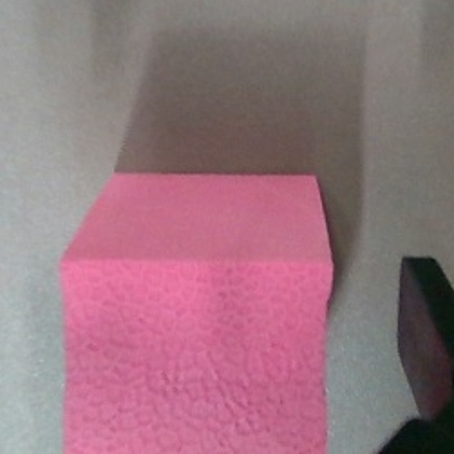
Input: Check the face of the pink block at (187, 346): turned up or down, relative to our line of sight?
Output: Down.
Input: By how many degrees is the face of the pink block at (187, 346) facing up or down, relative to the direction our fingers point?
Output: Down by 2 degrees.
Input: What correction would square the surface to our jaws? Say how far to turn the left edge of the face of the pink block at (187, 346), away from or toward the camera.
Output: Turn it away from the camera by 2 degrees.
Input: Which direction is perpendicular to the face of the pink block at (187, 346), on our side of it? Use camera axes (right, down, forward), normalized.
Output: [0.03, 0.38, -0.92]
